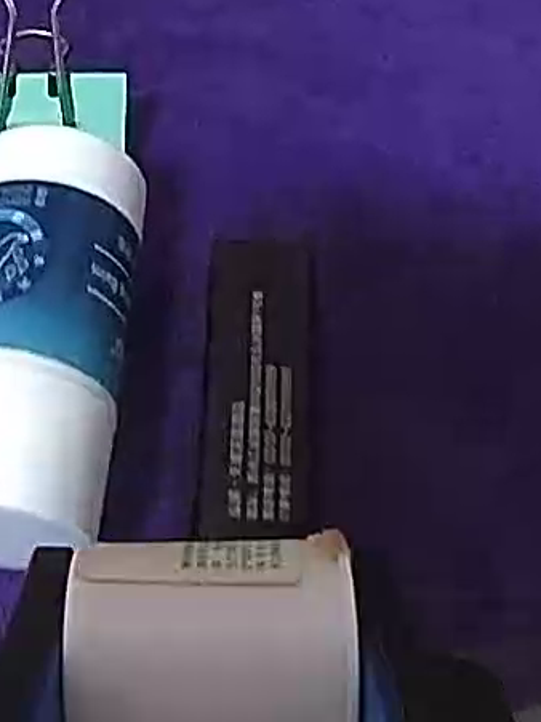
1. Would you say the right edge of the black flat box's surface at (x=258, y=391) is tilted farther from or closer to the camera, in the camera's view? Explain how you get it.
Normal (right, down, forward): (0.20, -0.48, -0.85)
Result: Farther.
